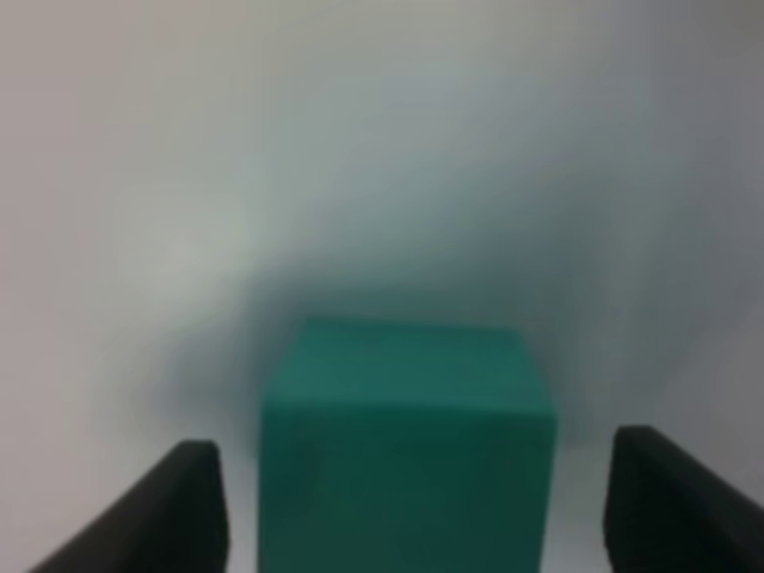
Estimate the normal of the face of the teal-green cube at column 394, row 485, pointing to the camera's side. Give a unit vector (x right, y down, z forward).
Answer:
[0.02, 0.16, -0.99]
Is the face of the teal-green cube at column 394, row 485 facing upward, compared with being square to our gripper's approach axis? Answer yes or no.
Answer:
yes
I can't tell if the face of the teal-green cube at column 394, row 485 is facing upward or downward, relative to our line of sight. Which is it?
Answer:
down
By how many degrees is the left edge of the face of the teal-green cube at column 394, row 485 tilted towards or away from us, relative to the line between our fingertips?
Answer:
1 deg away
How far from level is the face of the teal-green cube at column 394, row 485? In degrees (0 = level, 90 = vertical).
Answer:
2 deg
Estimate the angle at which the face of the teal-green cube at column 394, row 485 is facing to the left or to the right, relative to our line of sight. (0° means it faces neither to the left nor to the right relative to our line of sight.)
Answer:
2 deg right
